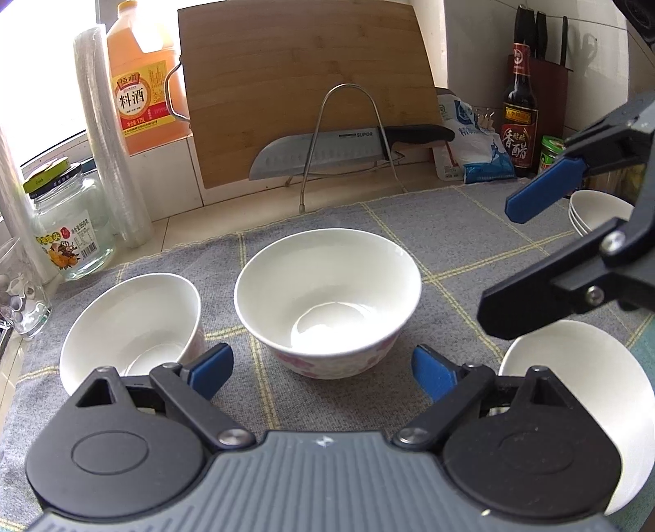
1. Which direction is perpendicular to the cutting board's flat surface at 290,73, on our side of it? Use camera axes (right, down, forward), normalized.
x=0.36, y=0.24, z=-0.90
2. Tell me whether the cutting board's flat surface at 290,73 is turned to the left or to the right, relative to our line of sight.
Right.
